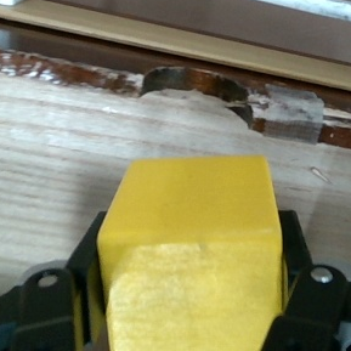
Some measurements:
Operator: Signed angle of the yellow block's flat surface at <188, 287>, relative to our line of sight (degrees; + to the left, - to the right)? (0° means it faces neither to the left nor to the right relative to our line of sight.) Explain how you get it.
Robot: Normal (right, down, forward): x=-0.12, y=0.39, z=-0.91
Result: 6
